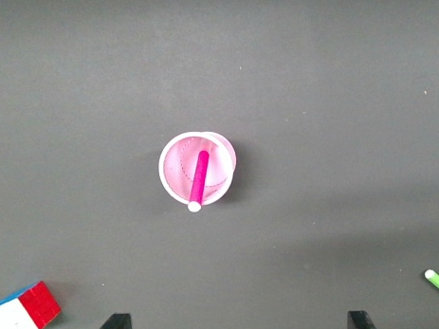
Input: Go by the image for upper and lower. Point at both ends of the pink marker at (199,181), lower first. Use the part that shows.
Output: (194,212) and (204,150)
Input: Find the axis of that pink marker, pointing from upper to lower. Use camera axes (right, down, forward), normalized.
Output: x=-0.09, y=0.67, z=-0.74
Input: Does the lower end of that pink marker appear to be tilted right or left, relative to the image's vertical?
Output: Left.
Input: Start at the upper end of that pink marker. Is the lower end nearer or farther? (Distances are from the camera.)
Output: Nearer.
